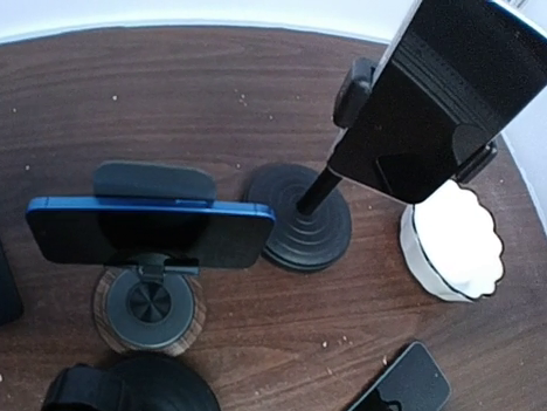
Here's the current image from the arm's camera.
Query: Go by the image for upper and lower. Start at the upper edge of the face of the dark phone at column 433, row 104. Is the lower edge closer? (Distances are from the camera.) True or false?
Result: False.
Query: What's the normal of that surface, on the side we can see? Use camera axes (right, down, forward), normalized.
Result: [-0.23, 0.81, -0.54]
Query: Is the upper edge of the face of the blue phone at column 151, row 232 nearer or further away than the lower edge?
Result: Nearer.
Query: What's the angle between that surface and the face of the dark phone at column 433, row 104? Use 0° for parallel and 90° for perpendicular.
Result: 20°.
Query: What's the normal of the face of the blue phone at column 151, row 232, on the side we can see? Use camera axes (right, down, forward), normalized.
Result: [0.12, 0.81, -0.57]
